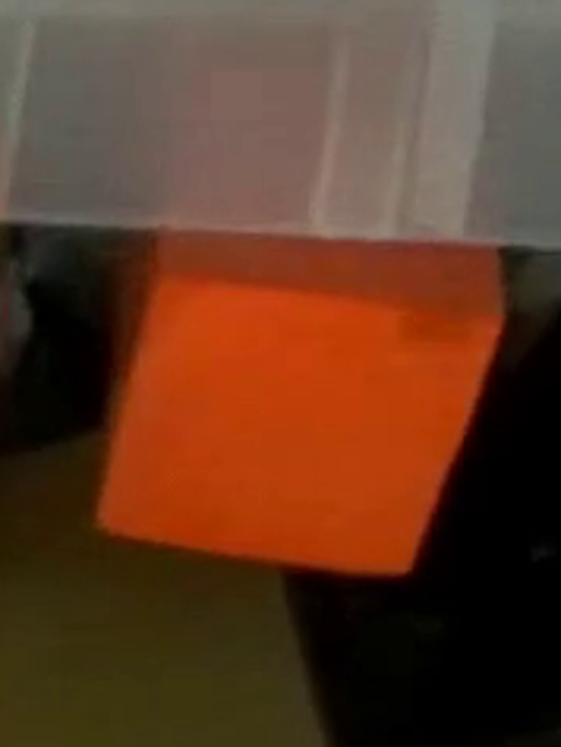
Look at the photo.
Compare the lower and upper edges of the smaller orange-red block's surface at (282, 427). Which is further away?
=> Lower
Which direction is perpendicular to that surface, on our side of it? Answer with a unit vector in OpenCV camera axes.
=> (-0.02, 0.51, -0.86)
